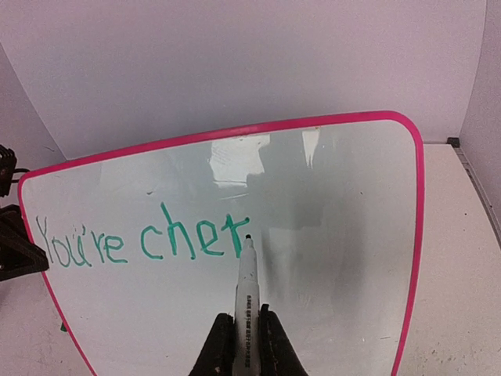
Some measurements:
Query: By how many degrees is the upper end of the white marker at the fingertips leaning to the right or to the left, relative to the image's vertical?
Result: 1 deg right.
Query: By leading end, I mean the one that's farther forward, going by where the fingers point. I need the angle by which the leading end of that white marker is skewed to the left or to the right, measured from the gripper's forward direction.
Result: 1 deg right.
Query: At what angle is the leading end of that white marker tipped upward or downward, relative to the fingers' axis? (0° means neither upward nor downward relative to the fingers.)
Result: 8 deg down.
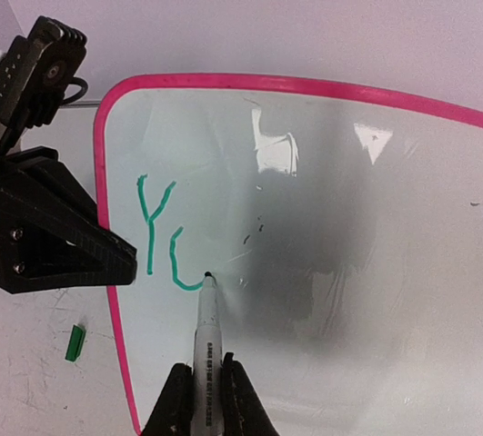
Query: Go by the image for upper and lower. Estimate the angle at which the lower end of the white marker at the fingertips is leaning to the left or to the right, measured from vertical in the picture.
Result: 0 deg.
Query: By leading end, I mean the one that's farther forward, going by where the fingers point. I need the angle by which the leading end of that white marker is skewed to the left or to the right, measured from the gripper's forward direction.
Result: 1 deg right.
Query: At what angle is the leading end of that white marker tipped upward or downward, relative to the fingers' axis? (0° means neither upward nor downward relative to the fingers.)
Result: 2 deg down.
